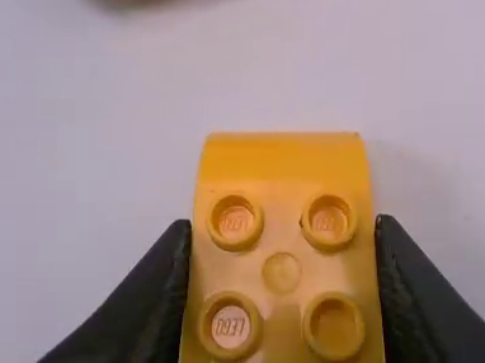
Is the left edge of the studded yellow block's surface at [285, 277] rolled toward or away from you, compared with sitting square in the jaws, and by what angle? 0 degrees
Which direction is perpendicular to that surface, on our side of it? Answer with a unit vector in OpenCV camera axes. [-0.09, -0.28, -0.96]
